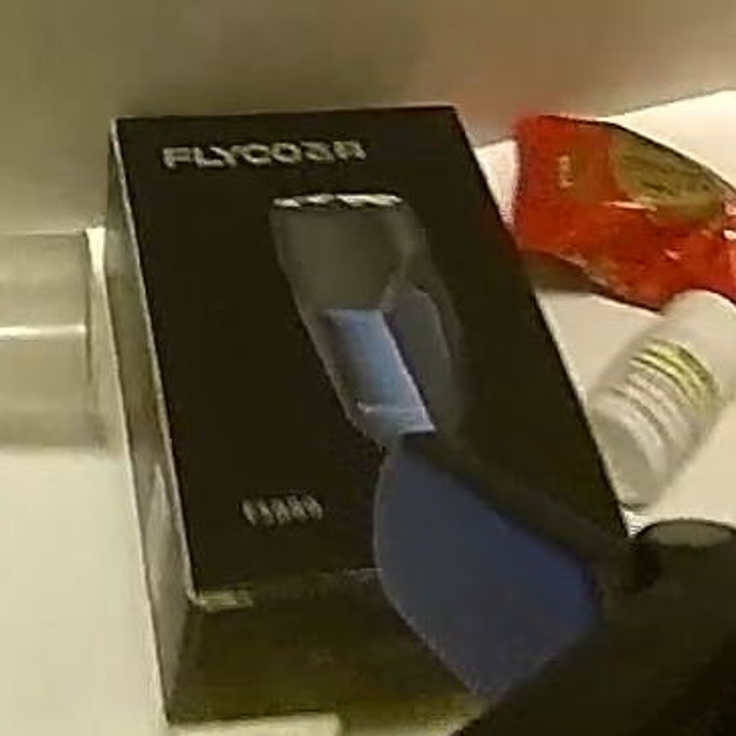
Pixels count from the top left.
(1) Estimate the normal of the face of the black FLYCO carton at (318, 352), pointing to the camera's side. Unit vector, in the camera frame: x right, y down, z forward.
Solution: [0.17, -0.68, -0.72]
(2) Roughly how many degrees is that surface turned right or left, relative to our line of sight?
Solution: 11 degrees right.
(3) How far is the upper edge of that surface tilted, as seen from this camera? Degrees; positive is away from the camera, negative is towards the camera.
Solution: 44
